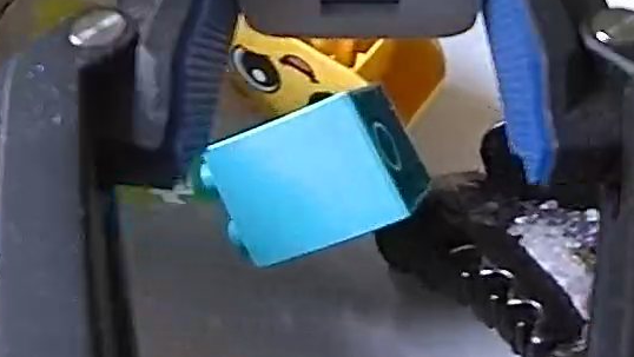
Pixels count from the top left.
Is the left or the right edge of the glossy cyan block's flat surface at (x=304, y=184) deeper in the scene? the left edge
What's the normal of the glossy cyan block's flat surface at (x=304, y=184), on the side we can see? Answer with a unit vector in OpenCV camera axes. [-0.32, 0.21, -0.92]
